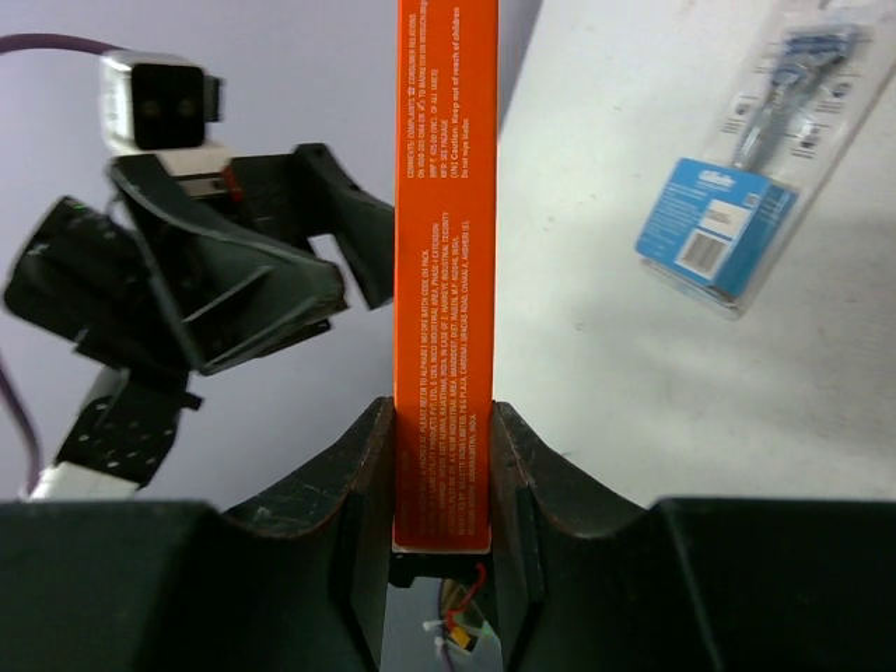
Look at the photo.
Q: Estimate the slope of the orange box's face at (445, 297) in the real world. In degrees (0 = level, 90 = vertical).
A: 68 degrees
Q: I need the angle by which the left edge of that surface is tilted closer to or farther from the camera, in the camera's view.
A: closer by 1 degree
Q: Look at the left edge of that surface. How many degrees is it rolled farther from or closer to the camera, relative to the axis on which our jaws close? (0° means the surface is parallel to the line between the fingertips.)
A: closer by 1 degree
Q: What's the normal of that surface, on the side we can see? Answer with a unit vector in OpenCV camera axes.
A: (0.02, 0.04, -1.00)
